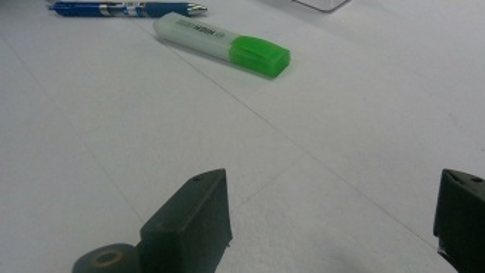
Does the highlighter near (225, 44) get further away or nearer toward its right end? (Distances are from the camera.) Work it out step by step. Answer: Ends: right (288, 66); left (153, 20)
Axis, left to right (right, down, forward): (0.79, 0.35, -0.50)
Result: nearer
